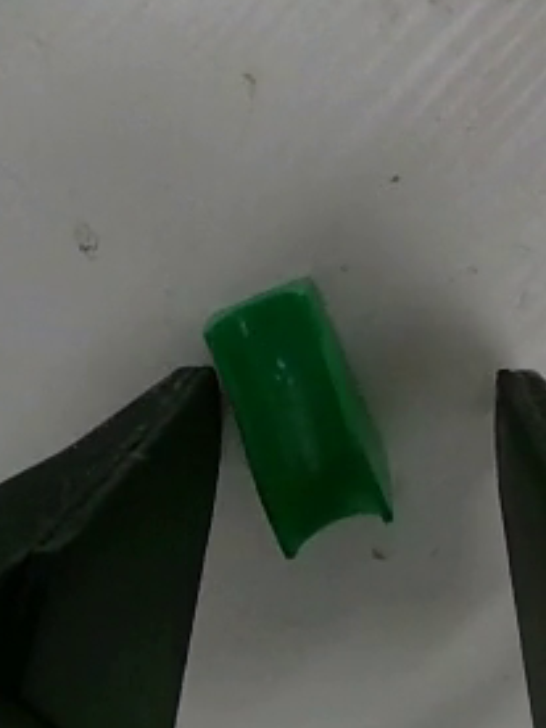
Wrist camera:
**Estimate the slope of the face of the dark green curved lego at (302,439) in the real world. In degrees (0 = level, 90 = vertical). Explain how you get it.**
Normal (right, down, forward): [-0.05, 0.20, -0.98]
Up: [-0.07, 0.31, -0.95]
Result: 6°

